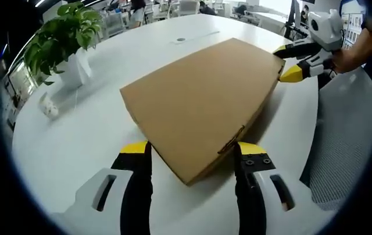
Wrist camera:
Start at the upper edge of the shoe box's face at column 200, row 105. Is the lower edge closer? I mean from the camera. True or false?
True.

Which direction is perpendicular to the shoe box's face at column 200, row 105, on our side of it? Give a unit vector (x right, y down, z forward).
[-0.06, -0.54, -0.84]

